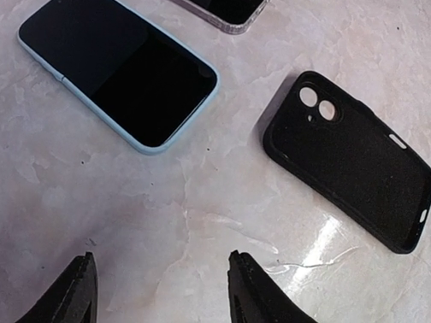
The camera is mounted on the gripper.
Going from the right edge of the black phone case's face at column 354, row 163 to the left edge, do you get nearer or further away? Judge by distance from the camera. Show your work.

Normal (right, down, forward): x=0.19, y=-0.24, z=-0.95
Result: Nearer

